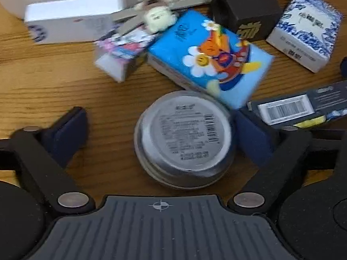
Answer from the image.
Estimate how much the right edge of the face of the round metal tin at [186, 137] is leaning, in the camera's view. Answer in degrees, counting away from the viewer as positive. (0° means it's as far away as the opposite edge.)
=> 10
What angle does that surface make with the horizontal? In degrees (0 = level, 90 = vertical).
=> 2 deg
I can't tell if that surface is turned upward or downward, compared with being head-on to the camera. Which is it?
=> upward
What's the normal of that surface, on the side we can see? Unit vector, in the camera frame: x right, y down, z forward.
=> x=0.12, y=-0.36, z=-0.92
